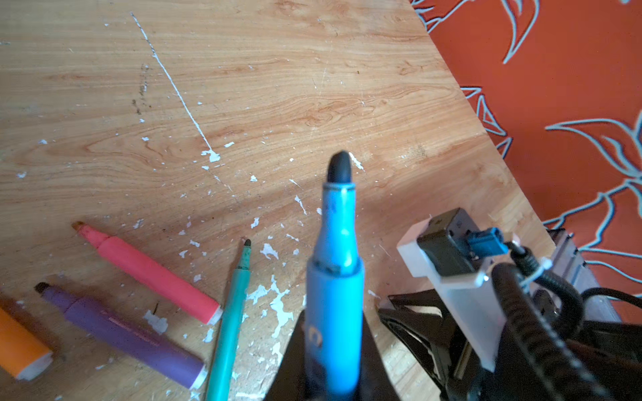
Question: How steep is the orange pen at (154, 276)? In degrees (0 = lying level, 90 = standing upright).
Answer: 0°.

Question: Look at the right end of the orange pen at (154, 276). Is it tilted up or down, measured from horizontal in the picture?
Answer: Down.

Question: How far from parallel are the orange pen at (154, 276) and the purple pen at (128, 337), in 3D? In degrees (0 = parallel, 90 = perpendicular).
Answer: 2°.

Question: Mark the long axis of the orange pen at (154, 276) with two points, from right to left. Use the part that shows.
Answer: (219, 318) and (73, 223)

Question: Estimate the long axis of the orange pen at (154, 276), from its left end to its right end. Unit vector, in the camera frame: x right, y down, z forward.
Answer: x=0.79, y=0.59, z=0.14

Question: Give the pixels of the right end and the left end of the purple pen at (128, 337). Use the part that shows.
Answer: (204, 379) and (35, 286)

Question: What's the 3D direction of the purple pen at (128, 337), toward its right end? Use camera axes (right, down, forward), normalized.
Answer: x=0.82, y=0.56, z=0.14

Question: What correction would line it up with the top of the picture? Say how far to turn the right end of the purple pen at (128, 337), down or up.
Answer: Turn it 29° up.

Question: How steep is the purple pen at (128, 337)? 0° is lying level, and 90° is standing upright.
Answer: 1°.

